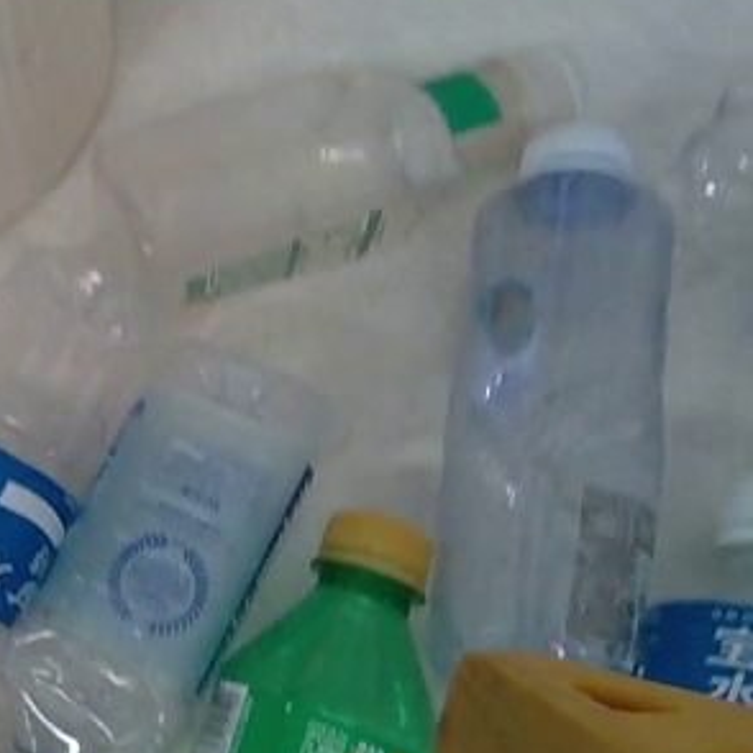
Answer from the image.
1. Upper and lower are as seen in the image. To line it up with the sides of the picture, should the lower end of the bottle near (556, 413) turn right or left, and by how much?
Turn it right by 7°.
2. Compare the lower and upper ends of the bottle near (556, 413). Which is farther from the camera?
Upper.
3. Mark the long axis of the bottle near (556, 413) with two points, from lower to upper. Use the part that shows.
(522, 699) and (588, 126)
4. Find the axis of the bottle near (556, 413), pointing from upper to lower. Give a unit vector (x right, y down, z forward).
(-0.17, 0.86, -0.48)
